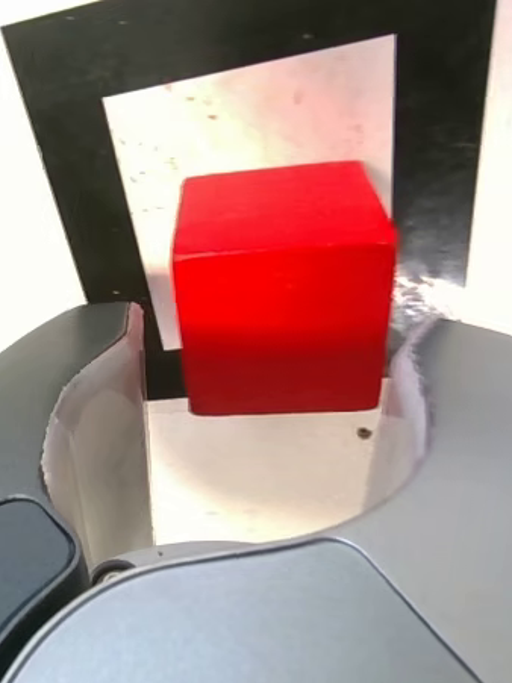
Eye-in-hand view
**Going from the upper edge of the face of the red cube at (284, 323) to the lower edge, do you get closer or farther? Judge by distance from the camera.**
Farther.

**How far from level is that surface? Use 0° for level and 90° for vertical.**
2 deg.

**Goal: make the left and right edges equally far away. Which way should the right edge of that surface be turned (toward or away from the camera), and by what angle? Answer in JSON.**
{"turn": "toward", "degrees": 5}

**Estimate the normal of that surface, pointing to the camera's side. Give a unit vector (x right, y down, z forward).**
x=0.03, y=0.55, z=-0.84

